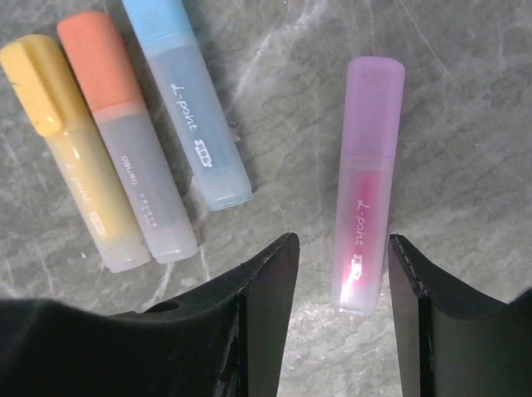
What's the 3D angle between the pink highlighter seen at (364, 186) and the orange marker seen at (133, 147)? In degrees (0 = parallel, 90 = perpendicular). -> 20 deg
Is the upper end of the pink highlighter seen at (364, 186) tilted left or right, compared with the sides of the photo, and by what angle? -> Right by 5 deg
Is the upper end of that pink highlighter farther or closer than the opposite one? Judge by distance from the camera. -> Closer
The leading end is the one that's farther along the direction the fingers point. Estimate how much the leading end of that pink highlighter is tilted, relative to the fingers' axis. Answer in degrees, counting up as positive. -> 54
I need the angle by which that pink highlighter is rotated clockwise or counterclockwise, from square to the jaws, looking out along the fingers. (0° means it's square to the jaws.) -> Clockwise by 5 deg
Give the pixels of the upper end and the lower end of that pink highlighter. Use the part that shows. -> (375, 56) and (354, 314)
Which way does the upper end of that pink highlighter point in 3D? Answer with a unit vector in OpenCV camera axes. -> [0.01, -0.97, -0.26]
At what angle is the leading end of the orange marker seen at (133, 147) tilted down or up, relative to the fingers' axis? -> Up by 53 deg
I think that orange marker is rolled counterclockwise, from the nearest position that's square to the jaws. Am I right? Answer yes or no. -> Yes
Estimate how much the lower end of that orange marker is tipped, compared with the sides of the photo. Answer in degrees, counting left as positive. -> -22
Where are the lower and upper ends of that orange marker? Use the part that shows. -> (179, 260) and (78, 11)
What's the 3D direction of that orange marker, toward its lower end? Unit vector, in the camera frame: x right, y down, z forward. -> [0.31, 0.94, 0.14]
